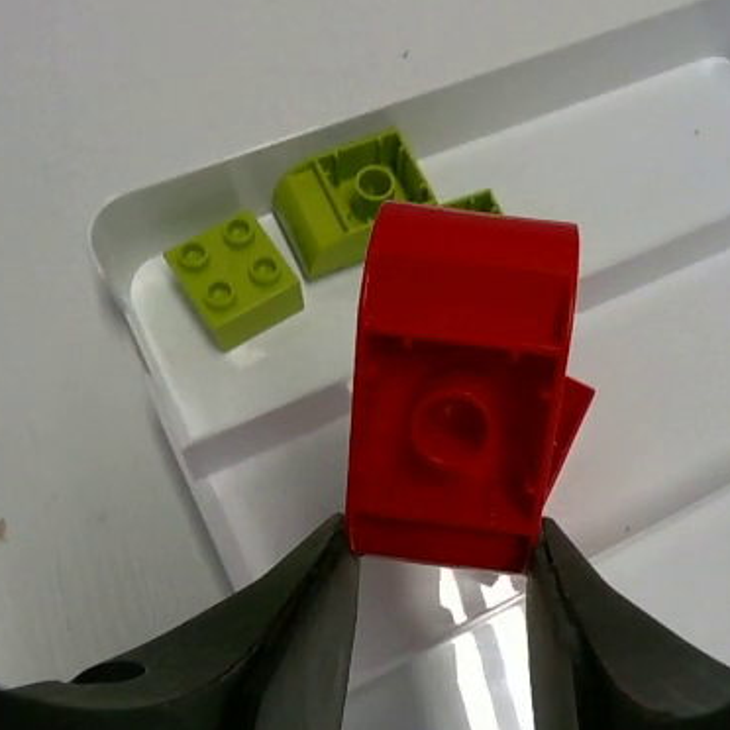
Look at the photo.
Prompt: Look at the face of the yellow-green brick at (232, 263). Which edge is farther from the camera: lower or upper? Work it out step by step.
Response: Normal (right, down, forward): x=0.01, y=-0.35, z=-0.94
Result: upper

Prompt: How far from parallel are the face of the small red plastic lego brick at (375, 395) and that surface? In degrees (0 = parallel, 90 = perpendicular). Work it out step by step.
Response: Normal (right, down, forward): x=-0.22, y=0.23, z=-0.95
Other normal: x=0.01, y=-0.35, z=-0.94
Result: 37 degrees

